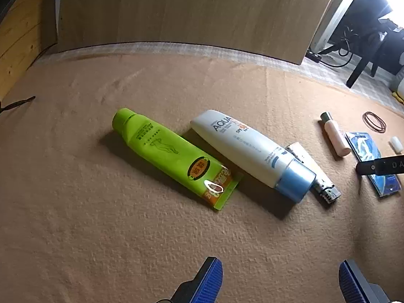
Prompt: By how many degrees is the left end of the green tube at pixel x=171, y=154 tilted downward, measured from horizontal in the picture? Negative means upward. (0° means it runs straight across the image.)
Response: -34

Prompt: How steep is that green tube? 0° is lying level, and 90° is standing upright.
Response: 6°

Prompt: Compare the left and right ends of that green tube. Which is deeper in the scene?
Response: Left

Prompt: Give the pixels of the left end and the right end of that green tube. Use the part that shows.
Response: x=114, y=115 and x=230, y=193

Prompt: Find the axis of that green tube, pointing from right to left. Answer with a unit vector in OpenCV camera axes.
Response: [-0.82, -0.53, 0.22]

